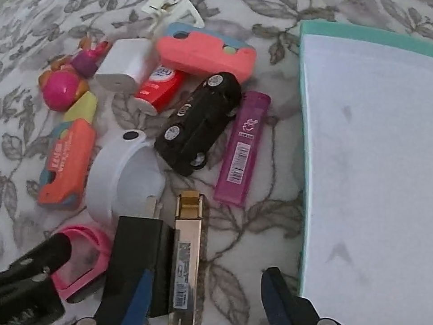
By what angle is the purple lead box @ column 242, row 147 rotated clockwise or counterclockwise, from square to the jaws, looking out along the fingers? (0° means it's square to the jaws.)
17° CW
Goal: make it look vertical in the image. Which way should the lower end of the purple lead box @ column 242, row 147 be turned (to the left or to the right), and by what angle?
turn it 14° right
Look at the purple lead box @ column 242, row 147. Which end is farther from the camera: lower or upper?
upper
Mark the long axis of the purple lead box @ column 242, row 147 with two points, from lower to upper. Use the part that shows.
column 227, row 204 and column 256, row 91
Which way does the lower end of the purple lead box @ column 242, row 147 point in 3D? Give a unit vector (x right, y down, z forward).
(-0.26, 0.91, -0.31)
